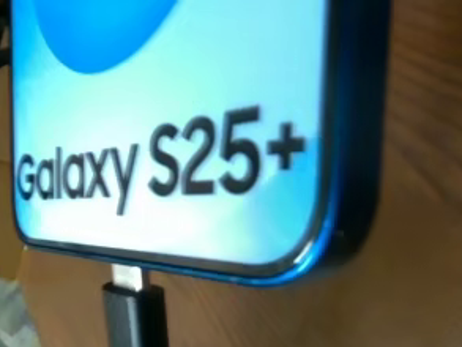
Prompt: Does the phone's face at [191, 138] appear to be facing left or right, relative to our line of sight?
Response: left

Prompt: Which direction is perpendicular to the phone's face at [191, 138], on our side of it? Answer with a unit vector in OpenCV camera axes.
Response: x=-0.66, y=-0.07, z=-0.74

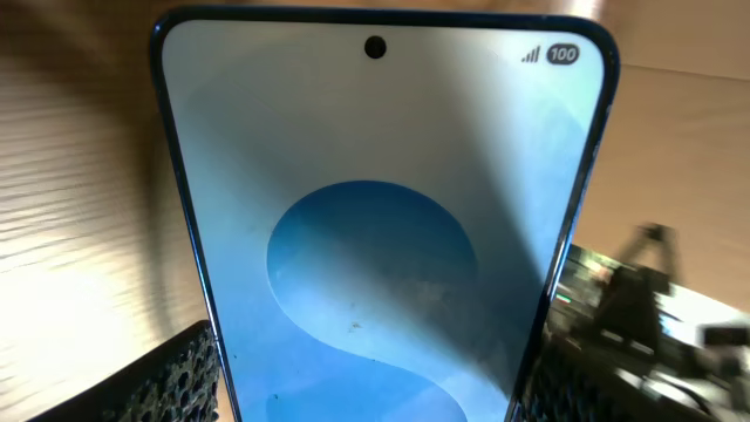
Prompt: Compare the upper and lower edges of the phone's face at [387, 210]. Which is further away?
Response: lower

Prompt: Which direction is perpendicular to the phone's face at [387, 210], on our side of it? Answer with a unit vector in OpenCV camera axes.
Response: x=-0.04, y=0.39, z=-0.92

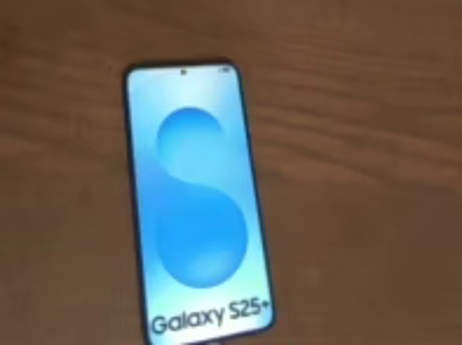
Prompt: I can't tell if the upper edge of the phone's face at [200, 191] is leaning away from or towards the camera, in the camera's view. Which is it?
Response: away

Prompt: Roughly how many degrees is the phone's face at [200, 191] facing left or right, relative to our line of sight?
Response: right by 15 deg

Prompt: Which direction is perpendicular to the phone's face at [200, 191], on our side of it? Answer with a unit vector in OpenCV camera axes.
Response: x=0.30, y=-0.18, z=-0.94

